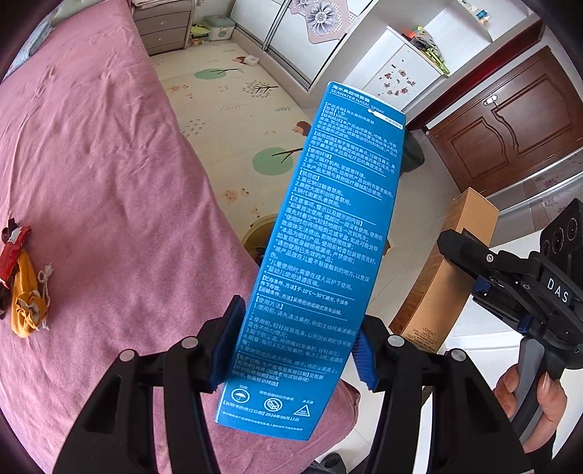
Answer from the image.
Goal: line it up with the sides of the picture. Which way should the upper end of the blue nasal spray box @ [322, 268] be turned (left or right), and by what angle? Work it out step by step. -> Ends: upper [366, 89]; lower [261, 441]
Result: turn it 17° left
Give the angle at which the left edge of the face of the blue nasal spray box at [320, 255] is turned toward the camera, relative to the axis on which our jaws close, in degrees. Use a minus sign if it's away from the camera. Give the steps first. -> Normal (right, down, forward): x=0.10, y=-0.12, z=-0.99
Line between the fingertips: x=1.00, y=0.01, z=0.01
Result: 5
